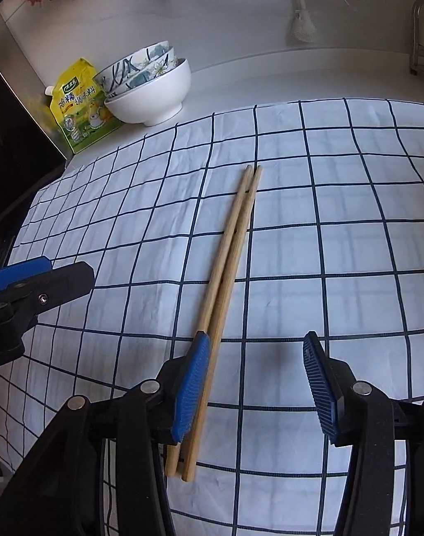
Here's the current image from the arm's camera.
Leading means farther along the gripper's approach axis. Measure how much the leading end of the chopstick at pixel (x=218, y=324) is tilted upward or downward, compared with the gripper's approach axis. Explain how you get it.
Ends: upper (x=257, y=166); lower (x=187, y=482)
Axis, lower to upper (right, down, forward): [0.24, -0.89, 0.40]
Fingers: [0.17, -0.21, 0.96]
Result: 52 degrees upward
